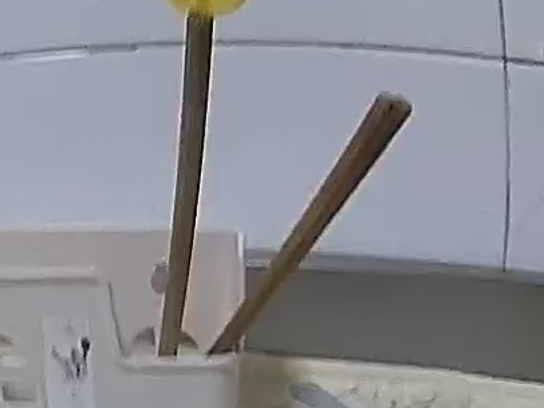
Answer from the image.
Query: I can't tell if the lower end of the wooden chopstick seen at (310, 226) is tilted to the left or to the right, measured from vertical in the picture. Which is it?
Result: Left.
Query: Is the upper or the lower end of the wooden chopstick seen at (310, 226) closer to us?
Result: Upper.
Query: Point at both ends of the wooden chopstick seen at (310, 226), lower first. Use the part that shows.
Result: (214, 356) and (400, 95)
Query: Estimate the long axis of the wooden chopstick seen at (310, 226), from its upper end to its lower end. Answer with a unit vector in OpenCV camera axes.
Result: x=-0.50, y=0.71, z=0.50
